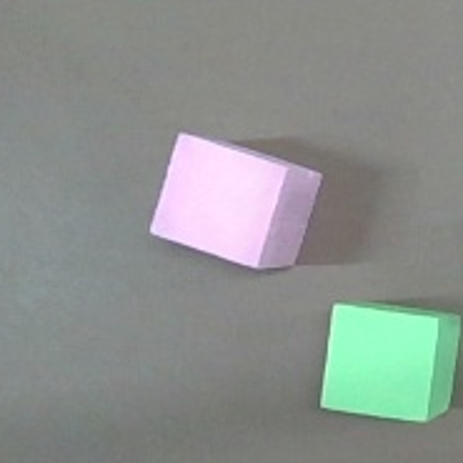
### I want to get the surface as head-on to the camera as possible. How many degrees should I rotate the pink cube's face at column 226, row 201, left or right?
turn it right by 24 degrees

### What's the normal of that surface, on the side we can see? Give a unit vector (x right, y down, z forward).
x=-0.40, y=0.01, z=-0.92

